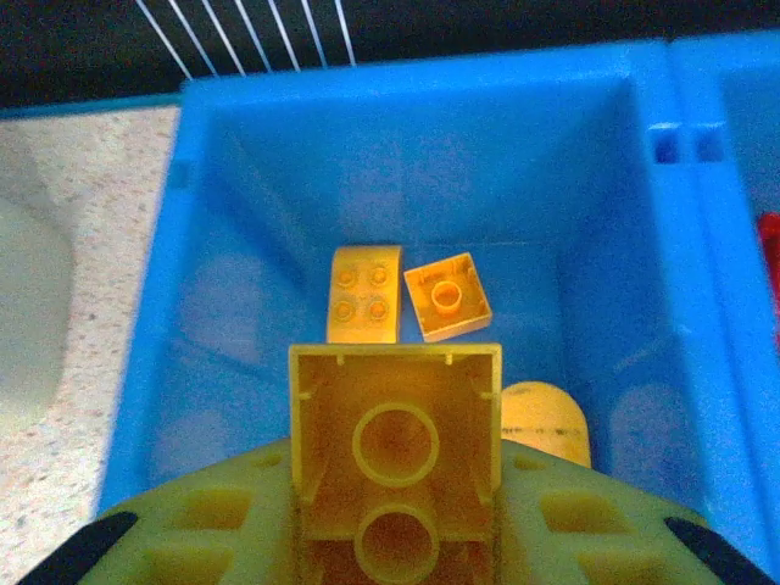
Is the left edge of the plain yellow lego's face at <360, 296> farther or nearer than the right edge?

farther

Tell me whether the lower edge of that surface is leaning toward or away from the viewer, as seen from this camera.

toward

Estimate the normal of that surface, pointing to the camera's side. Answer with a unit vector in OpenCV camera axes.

x=-0.17, y=-0.36, z=-0.92

